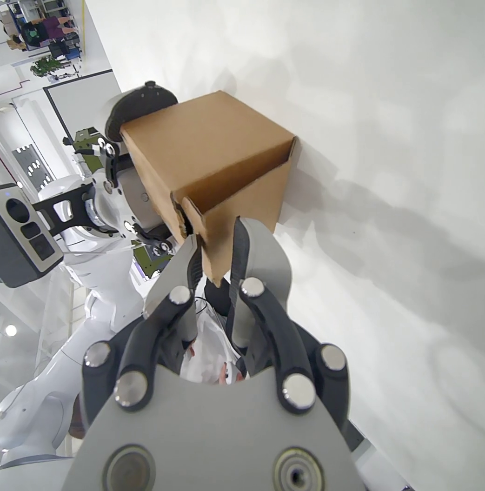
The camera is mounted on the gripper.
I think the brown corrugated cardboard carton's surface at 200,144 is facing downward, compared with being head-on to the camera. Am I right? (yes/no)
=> No
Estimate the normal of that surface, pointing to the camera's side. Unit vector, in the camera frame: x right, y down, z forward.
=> (0.04, -0.51, -0.86)
